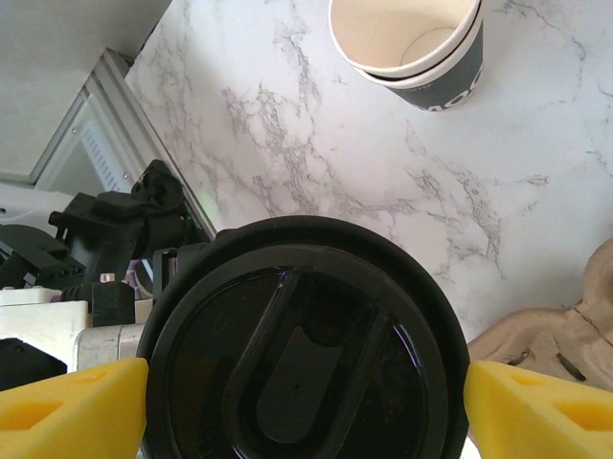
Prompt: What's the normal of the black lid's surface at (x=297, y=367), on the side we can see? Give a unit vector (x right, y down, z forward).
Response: (-0.04, -0.07, -1.00)

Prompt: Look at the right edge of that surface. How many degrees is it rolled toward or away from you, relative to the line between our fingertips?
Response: 2° toward

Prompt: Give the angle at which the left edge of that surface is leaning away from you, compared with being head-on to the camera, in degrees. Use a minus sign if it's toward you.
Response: 4

